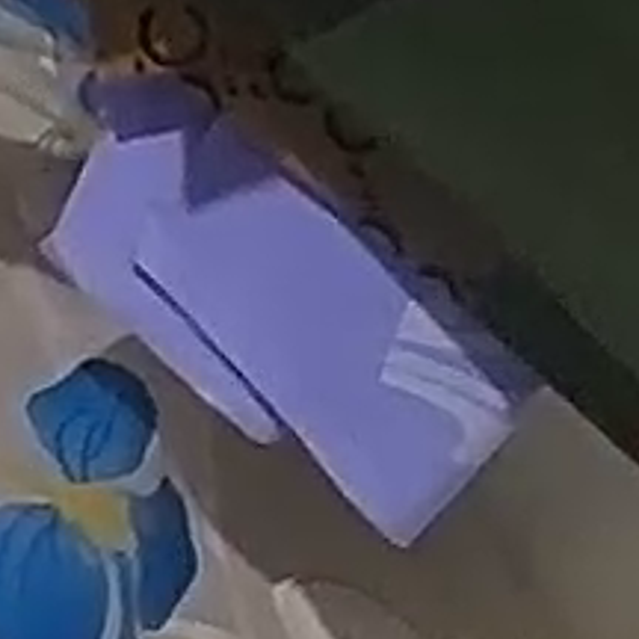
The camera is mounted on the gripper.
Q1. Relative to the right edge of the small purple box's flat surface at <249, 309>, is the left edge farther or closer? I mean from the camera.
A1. farther

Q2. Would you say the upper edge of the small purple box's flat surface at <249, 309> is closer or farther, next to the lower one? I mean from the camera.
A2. closer

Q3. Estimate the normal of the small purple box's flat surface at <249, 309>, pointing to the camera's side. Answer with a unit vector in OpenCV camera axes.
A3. x=-0.50, y=0.22, z=-0.84

